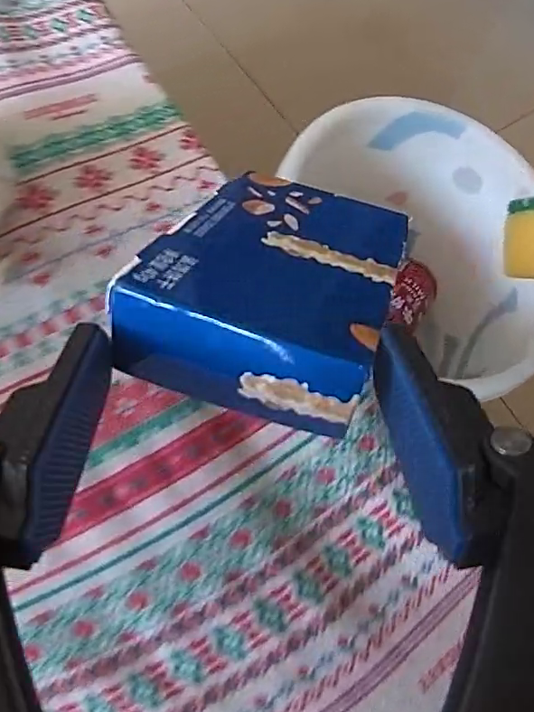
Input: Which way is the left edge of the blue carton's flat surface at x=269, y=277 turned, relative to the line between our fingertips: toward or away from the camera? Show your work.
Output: Normal (right, down, forward): x=0.21, y=-0.72, z=-0.66
Line between the fingertips: x=1.00, y=0.00, z=0.06
Result: toward
